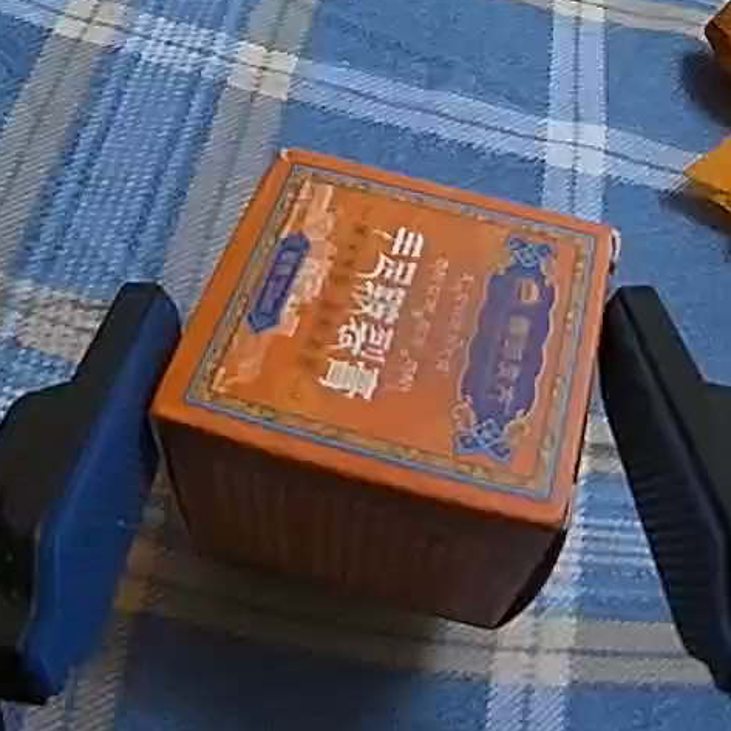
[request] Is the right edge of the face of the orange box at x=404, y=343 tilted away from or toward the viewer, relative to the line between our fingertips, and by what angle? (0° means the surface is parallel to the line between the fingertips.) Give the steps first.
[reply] Normal (right, down, forward): [0.03, -0.50, -0.87]
Line between the fingertips: [1.00, 0.01, -0.02]
Result: 3 deg away from the viewer.
